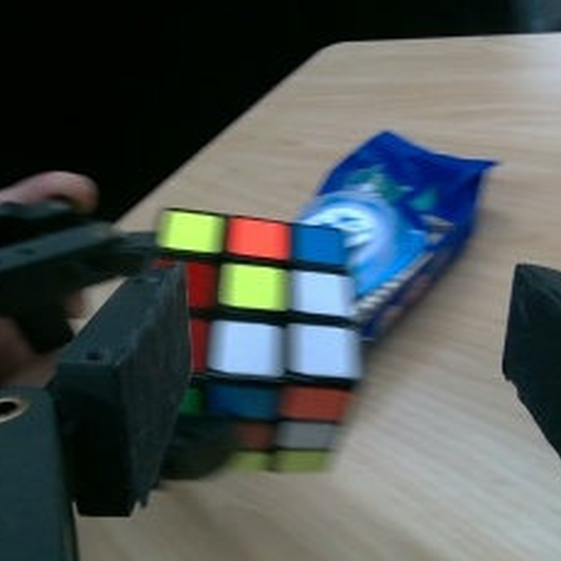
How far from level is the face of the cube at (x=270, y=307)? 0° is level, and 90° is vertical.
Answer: 31°.
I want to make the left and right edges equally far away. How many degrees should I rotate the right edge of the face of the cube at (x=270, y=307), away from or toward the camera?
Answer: Turn it 6° toward the camera.
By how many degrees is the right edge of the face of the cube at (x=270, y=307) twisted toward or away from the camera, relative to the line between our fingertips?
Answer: 7° away from the camera.
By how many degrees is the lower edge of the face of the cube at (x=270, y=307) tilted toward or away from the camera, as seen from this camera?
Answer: 33° toward the camera.
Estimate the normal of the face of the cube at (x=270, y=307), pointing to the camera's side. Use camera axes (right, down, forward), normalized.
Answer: (0.10, -0.59, -0.80)
